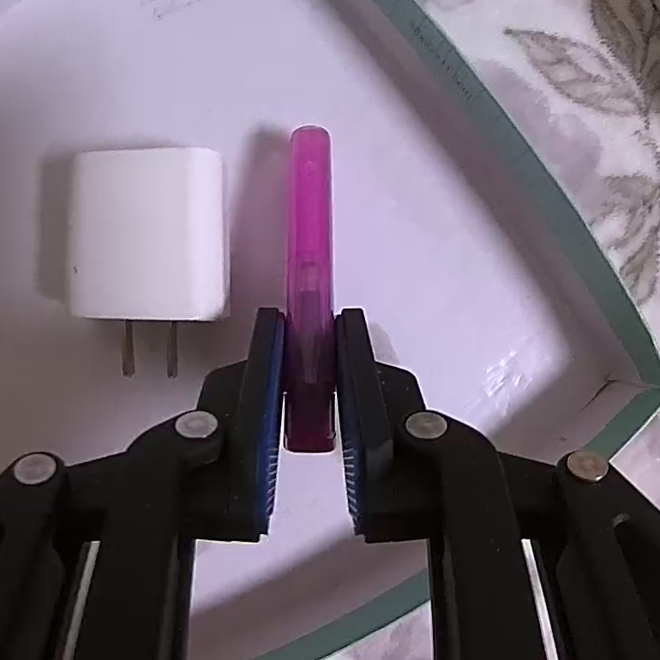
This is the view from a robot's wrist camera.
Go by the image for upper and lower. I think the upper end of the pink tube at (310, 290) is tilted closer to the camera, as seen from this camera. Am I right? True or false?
false

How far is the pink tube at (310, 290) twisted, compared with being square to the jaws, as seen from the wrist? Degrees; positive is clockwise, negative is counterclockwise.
1

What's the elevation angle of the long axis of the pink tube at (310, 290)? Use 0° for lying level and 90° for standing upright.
18 degrees

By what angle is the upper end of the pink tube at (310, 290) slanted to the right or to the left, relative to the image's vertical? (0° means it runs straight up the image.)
0 degrees

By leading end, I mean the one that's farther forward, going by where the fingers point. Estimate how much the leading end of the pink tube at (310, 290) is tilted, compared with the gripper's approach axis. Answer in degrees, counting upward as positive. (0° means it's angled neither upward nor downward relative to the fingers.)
46

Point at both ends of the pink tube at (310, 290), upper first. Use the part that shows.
(310, 126) and (309, 453)

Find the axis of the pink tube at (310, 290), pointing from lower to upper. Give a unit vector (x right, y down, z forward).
(-0.01, -0.97, 0.24)

